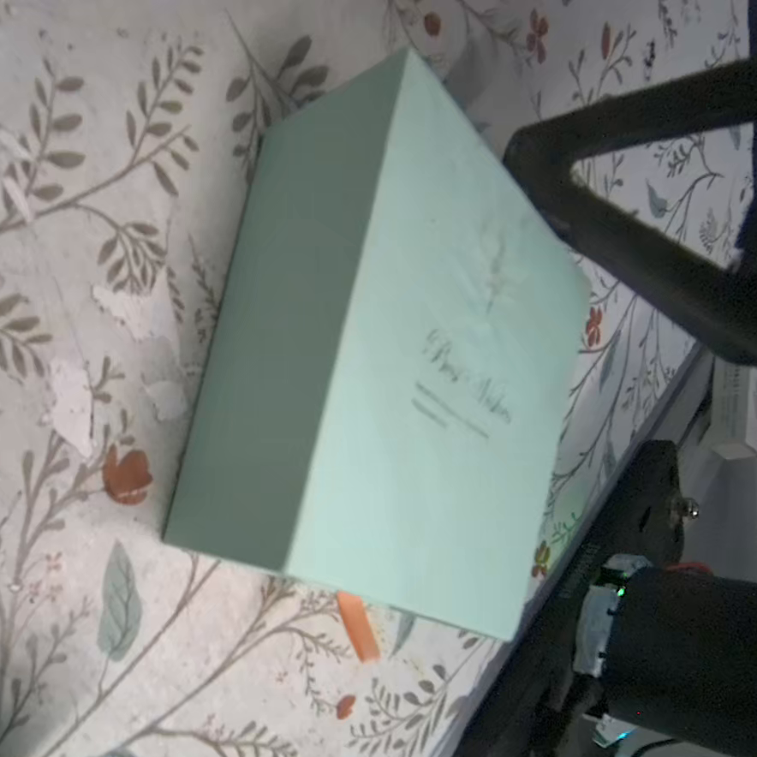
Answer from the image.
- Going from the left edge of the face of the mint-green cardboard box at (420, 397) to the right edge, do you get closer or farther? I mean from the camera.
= Farther.
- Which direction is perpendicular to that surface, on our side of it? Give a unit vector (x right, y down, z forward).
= x=0.81, y=-0.02, z=-0.59
